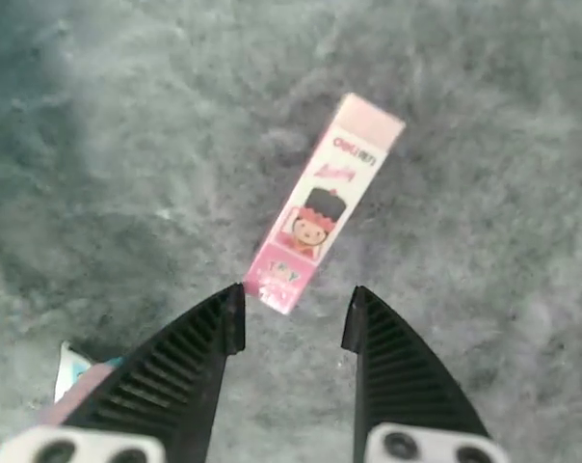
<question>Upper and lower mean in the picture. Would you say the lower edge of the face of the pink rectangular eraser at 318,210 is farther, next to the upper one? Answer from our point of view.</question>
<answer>Yes</answer>
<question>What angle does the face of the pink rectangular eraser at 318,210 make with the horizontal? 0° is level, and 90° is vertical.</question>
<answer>1 deg</answer>
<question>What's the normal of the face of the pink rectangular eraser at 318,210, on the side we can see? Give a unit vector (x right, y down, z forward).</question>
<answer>x=-0.06, y=0.30, z=-0.95</answer>
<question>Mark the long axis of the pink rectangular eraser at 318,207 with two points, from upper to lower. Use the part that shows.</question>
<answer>375,106 and 264,303</answer>
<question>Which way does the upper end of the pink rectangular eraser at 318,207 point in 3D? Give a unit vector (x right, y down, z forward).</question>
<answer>x=0.46, y=-0.84, z=-0.29</answer>
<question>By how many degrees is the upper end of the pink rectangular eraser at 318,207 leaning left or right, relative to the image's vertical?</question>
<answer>Right by 29 deg</answer>
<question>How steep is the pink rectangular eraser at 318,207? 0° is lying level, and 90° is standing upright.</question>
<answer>0 deg</answer>
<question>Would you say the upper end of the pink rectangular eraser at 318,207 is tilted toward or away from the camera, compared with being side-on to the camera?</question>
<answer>Toward</answer>
